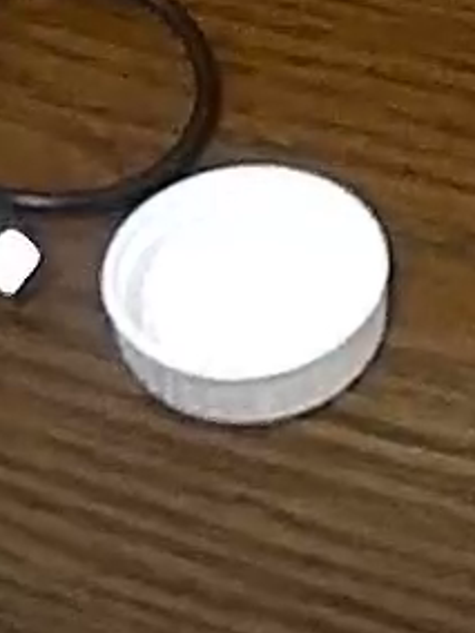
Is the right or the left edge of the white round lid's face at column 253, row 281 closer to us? right
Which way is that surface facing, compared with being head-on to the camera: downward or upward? up
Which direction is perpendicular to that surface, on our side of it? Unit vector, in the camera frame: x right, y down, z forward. x=-0.15, y=-0.60, z=-0.79
